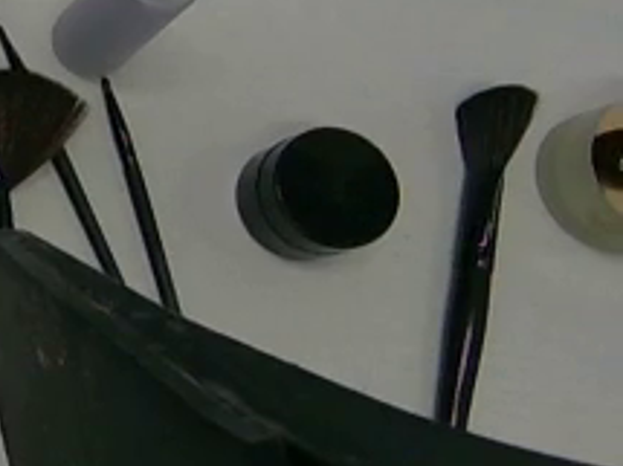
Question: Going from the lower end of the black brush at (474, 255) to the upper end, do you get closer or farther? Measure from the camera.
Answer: farther

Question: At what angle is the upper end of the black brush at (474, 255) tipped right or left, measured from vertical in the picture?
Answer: right by 8°

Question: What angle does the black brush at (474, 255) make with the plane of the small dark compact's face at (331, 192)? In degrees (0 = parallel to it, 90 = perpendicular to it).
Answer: 3°

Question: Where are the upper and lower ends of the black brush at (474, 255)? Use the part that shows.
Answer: (497, 84) and (451, 427)

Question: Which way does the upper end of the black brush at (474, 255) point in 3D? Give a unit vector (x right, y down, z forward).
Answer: (0.16, -0.97, 0.19)

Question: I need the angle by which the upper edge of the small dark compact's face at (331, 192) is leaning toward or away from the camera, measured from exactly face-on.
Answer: away by 12°

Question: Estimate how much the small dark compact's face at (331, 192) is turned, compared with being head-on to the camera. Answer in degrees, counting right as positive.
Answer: 27

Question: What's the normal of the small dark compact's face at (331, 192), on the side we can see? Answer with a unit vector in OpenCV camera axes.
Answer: (0.44, -0.16, -0.88)

